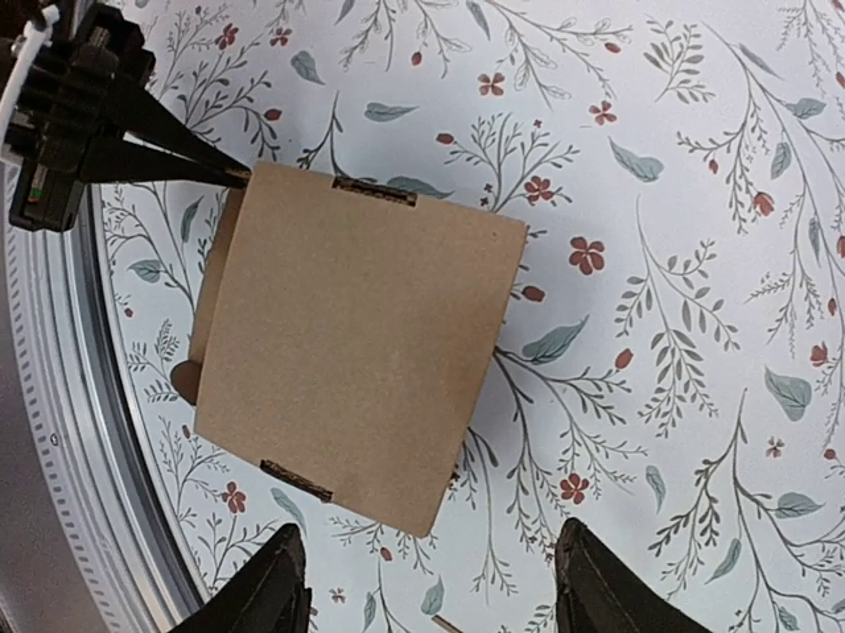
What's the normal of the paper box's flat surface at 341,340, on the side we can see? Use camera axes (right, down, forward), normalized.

[-0.22, 0.02, -0.98]

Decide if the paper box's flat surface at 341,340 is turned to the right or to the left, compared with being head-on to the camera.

Left.

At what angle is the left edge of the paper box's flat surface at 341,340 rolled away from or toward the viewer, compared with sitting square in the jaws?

12° away.

